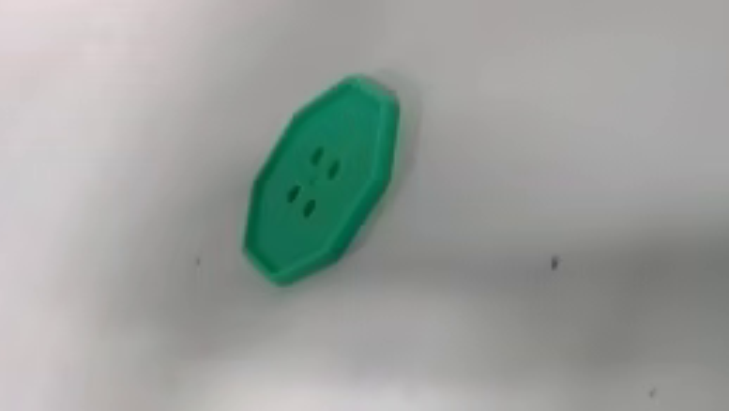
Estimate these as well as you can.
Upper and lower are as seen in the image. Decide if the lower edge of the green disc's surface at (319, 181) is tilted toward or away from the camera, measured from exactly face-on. Toward
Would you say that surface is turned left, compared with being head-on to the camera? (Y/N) Y
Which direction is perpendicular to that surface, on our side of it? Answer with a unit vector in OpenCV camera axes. (-0.71, -0.42, -0.57)
